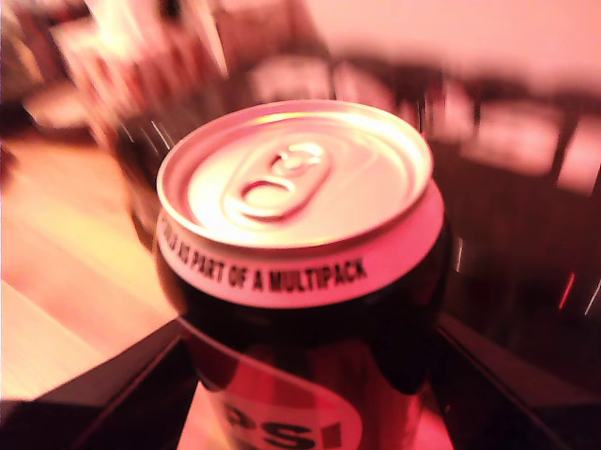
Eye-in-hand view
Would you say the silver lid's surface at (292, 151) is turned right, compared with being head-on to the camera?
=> no
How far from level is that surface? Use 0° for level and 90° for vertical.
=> 6 degrees
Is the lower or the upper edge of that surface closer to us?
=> lower
